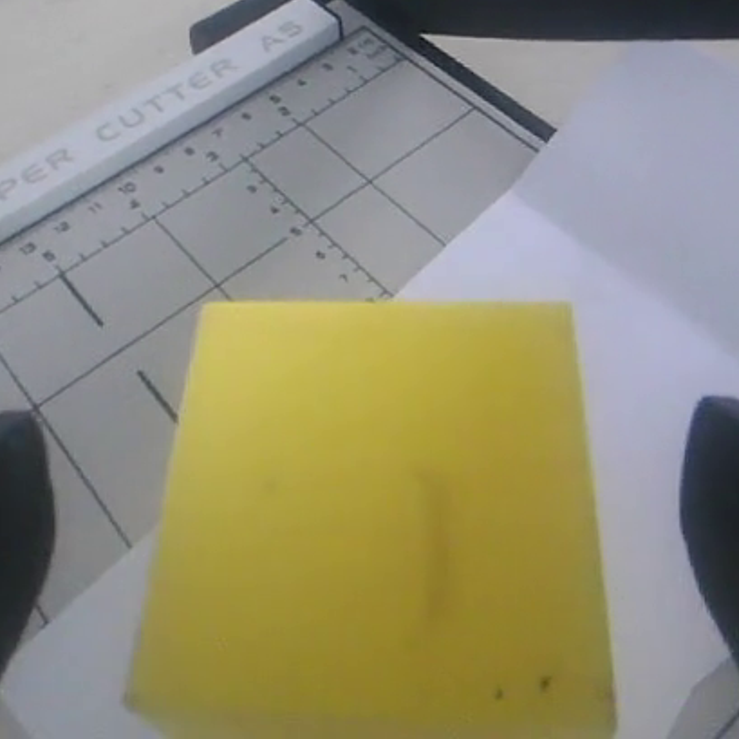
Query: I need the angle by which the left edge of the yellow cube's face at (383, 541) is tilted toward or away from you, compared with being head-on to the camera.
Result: 2° away.
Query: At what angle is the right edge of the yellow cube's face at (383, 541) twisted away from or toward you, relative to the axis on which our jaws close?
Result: 5° toward.
